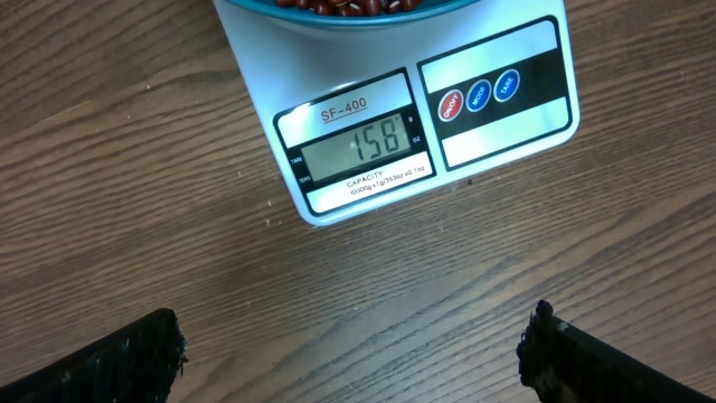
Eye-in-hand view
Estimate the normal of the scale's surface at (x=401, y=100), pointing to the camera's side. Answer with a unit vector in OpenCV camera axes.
x=0.06, y=0.29, z=-0.95
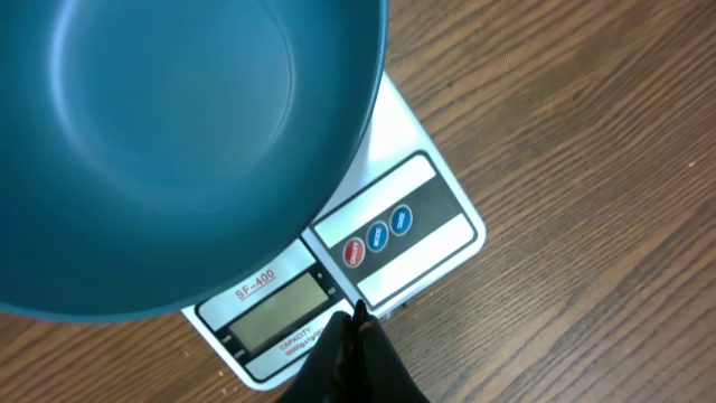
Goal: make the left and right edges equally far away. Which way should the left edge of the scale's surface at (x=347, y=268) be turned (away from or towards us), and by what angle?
turn it away from us by 1°
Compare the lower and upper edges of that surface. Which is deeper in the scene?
lower
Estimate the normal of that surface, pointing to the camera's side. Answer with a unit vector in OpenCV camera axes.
x=0.05, y=0.16, z=-0.99
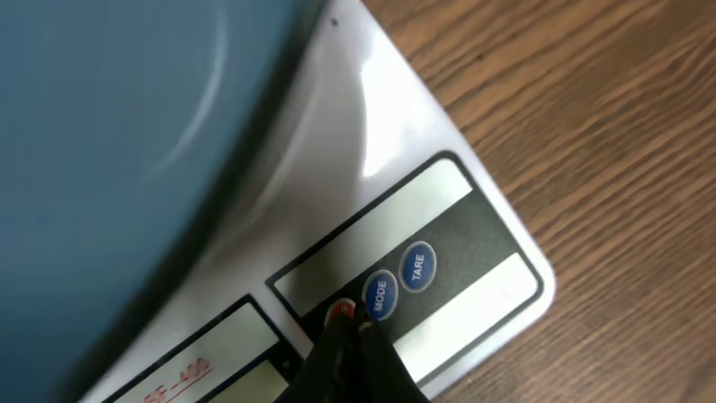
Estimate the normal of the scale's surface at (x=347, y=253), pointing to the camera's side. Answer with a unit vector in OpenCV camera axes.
x=0.04, y=0.04, z=-1.00
